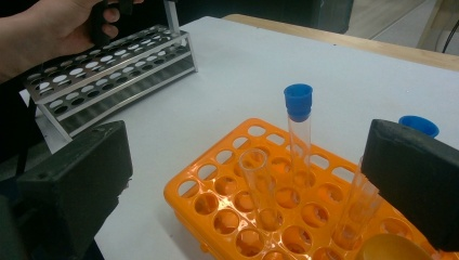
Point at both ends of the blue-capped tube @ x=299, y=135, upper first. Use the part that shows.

x=297, y=83 and x=301, y=187

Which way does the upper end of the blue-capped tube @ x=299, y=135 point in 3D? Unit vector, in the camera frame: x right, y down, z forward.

(-0.22, -0.71, -0.67)

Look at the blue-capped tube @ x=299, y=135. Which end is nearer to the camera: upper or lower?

the upper end

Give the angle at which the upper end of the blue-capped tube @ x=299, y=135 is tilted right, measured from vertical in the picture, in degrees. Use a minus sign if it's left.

-2

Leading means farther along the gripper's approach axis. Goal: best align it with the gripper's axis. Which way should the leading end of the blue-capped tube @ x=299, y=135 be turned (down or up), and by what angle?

turn it 65 degrees up

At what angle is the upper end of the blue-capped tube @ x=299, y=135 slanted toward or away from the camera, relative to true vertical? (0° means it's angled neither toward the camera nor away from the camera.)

2 degrees toward the camera

